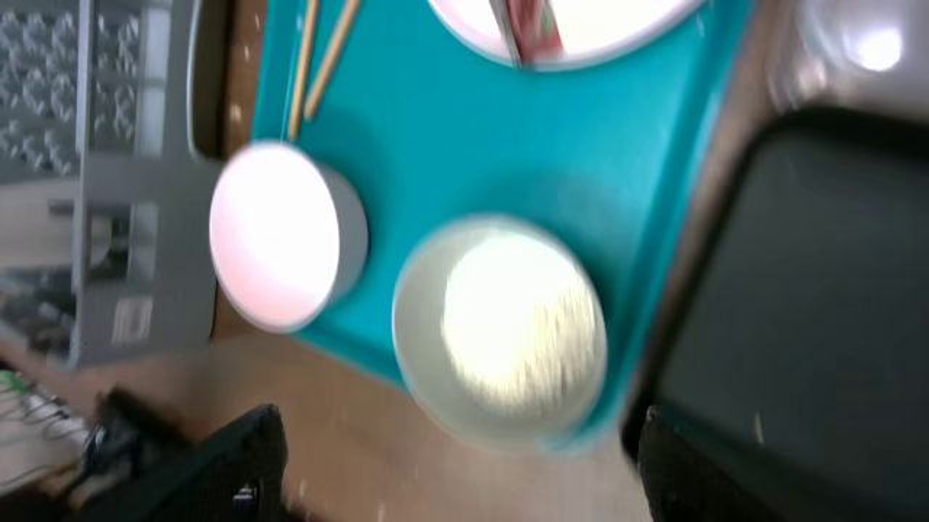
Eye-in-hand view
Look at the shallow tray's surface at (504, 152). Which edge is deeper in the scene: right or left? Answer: the left edge
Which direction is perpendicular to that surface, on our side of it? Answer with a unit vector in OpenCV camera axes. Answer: (-0.43, 0.10, -0.90)
